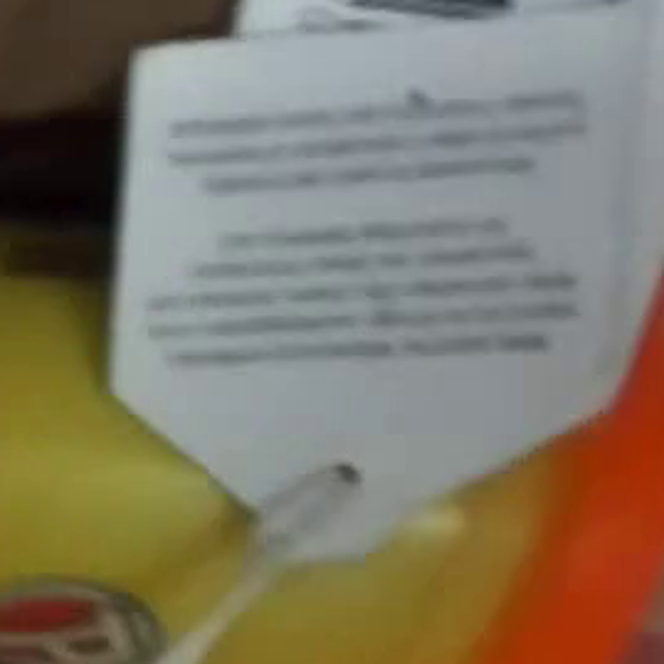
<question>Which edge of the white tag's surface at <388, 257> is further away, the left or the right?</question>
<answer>Right.</answer>
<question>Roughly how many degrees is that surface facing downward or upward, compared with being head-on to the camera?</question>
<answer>4 deg down.</answer>
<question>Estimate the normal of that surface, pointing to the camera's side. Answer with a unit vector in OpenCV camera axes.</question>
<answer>(0.36, 0.09, -0.93)</answer>
